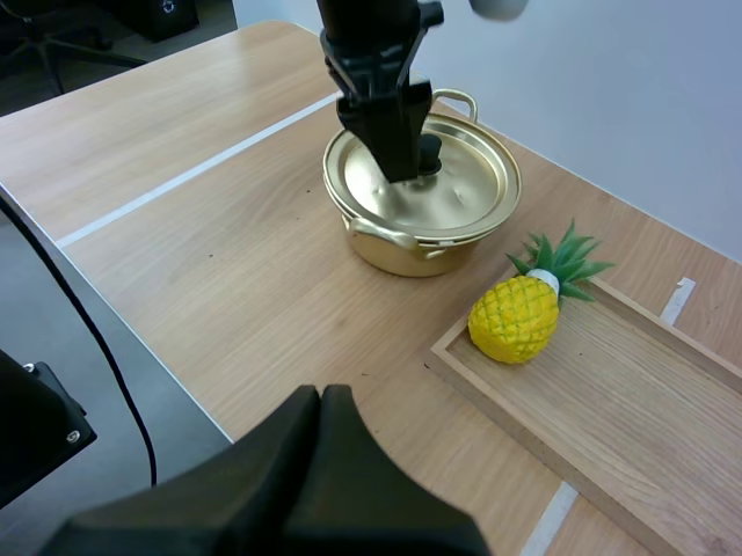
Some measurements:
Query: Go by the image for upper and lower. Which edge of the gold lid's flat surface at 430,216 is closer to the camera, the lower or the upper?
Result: lower
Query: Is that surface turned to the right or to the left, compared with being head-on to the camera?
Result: right
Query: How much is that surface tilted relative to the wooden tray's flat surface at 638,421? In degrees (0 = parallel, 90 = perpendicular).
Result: 3 deg
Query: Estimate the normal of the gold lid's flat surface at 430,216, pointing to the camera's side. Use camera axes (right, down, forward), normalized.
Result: [0.07, -0.63, -0.77]
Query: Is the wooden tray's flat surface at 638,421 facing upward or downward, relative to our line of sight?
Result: up
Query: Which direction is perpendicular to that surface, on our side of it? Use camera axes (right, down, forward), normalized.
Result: [0.06, -0.59, -0.80]
